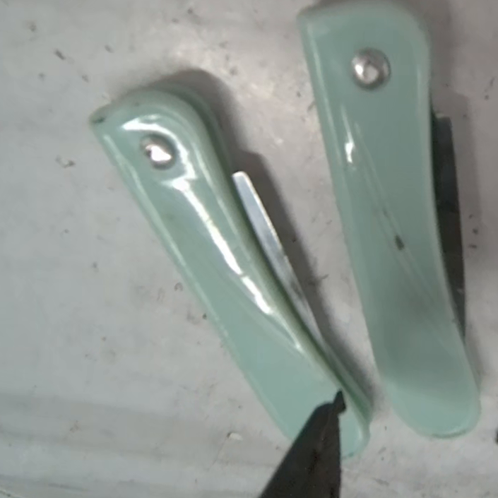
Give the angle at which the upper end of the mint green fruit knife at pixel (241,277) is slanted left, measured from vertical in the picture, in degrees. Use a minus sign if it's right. 29
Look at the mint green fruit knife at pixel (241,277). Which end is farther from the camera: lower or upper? lower
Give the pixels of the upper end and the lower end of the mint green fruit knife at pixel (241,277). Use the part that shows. (137,91) and (345,463)
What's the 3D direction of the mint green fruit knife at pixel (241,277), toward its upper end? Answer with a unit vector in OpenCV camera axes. (-0.46, -0.81, -0.36)
